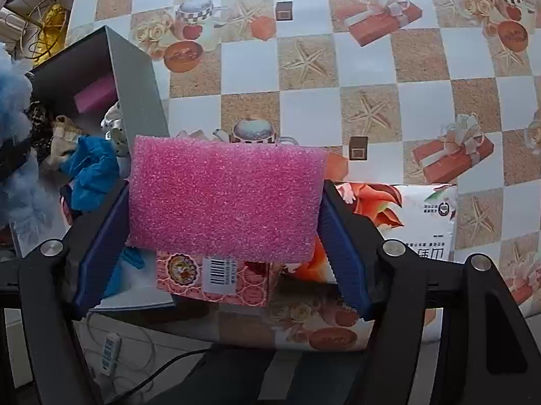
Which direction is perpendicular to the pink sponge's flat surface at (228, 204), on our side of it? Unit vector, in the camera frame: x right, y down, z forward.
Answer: (0.04, 0.18, -0.98)
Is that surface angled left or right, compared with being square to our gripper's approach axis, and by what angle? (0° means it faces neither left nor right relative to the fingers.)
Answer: 7° left
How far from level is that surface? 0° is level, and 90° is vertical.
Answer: 11°
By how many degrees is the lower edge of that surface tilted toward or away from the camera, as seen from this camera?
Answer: 11° away
